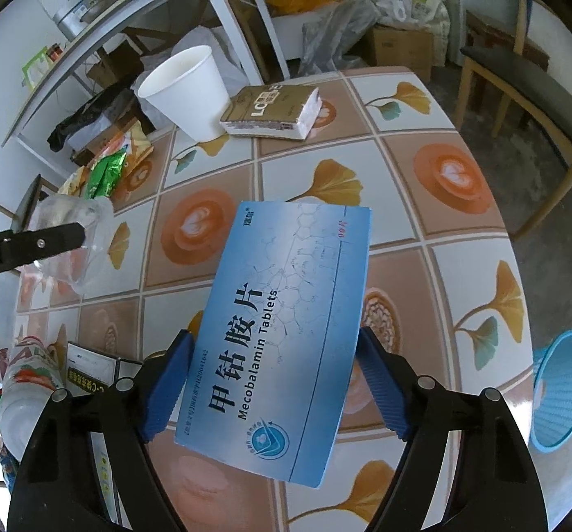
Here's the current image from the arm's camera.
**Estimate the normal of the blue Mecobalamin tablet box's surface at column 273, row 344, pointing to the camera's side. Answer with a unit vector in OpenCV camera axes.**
(-0.21, -0.40, -0.89)

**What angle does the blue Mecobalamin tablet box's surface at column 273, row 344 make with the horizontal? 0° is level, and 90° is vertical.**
4 deg

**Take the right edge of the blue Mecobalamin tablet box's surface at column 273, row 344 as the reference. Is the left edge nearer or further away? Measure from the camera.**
Further away

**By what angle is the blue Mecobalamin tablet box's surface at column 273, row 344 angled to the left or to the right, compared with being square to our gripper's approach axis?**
18 deg left

